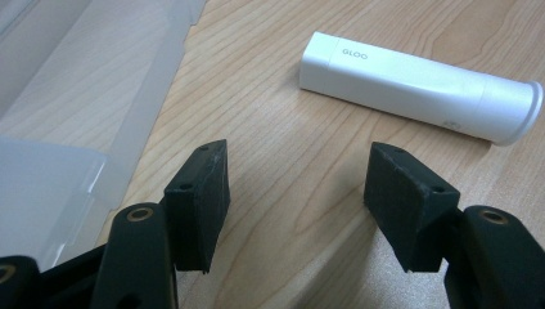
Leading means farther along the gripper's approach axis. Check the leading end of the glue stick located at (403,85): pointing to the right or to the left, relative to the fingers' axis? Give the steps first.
Ends: left (302,54); right (532,124)
Axis, right to left (right, down, forward): (-0.92, -0.35, 0.18)
Fingers: (0.00, -0.30, 0.95)
Result: To the left.

